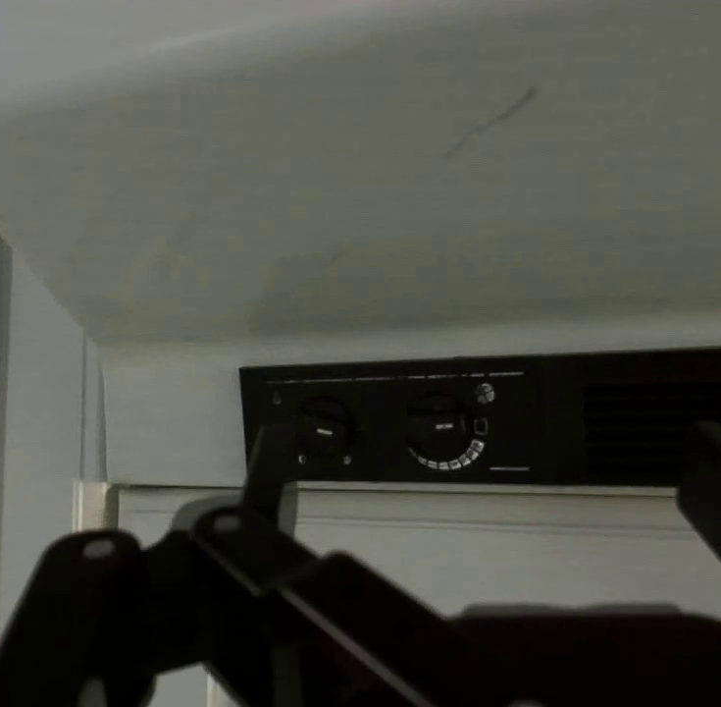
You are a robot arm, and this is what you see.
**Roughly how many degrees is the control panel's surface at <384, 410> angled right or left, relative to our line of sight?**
Left by 18 degrees

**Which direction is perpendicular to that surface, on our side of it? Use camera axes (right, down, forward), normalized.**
[-0.34, 0.04, -0.94]

